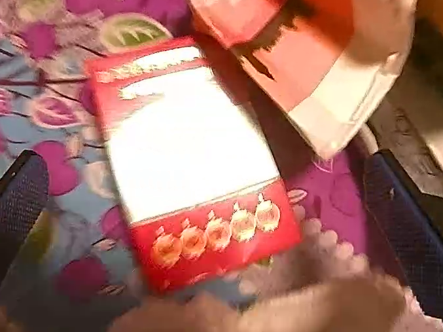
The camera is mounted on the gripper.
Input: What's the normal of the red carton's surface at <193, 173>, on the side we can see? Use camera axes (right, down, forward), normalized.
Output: x=0.11, y=-0.19, z=-0.98
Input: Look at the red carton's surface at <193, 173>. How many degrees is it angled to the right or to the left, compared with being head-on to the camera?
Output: 2 degrees right
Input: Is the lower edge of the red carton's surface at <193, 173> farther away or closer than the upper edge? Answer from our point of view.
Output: closer
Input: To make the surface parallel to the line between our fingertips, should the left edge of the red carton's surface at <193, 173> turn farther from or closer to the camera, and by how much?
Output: turn it 4 degrees farther from the camera
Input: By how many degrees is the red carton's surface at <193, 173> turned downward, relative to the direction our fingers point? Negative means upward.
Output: -44
